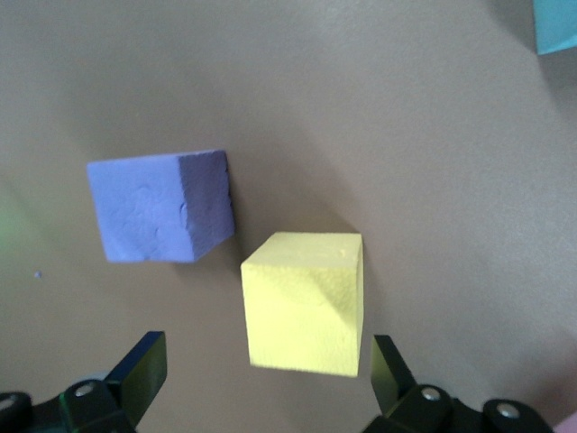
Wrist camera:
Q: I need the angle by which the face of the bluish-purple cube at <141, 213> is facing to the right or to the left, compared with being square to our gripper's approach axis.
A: left by 14°
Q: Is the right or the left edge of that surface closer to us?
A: right
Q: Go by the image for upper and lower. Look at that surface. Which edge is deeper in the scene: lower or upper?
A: lower
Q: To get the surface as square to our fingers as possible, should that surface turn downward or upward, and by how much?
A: turn it up by 9°
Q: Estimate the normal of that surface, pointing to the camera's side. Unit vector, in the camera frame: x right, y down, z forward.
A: (-0.24, 0.22, -0.94)
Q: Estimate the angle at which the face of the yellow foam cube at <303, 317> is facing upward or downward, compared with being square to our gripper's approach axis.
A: down by 8°
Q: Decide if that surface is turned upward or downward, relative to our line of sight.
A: down
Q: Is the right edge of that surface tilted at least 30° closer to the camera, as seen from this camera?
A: nope
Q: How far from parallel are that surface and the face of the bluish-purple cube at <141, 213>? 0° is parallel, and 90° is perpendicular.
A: 1°
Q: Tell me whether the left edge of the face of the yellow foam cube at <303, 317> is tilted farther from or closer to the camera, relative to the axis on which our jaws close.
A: farther
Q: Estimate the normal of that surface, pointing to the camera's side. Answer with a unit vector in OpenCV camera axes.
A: (-0.25, 0.22, -0.94)
